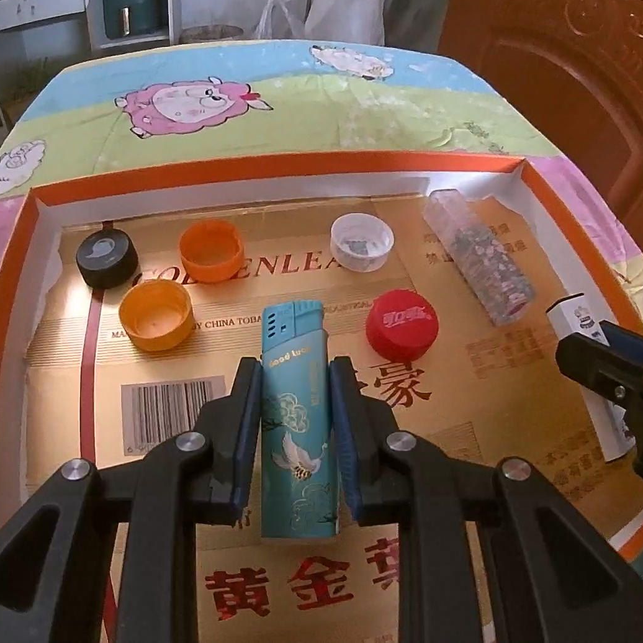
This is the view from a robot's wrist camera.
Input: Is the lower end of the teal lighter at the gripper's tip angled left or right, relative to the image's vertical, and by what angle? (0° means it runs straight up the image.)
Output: 3° right
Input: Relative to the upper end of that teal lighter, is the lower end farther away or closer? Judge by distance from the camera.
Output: Closer
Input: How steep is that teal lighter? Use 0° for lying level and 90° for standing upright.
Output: 3°
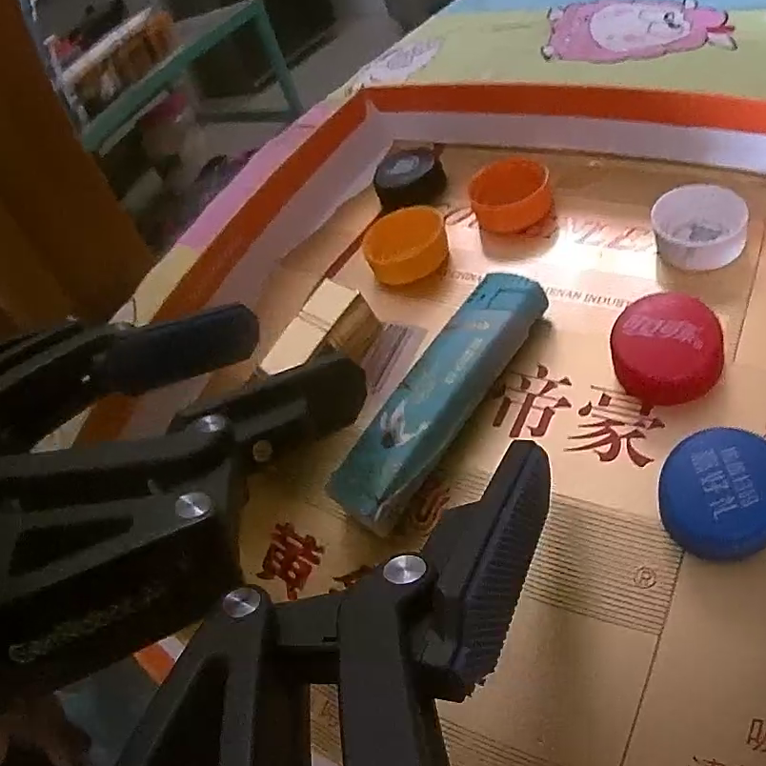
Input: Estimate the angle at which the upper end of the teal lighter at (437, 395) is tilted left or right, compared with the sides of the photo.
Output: 36° right
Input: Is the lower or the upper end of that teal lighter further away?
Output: The upper end
